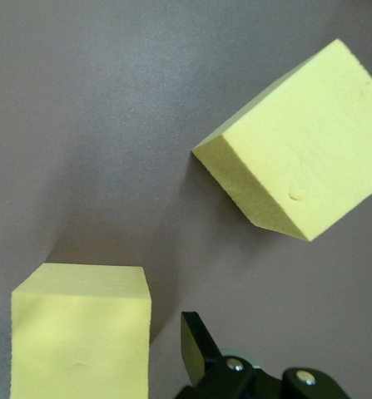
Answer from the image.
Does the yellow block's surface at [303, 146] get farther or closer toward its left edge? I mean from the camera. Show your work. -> Normal (right, down, forward): x=0.18, y=0.08, z=-0.98
Result: closer
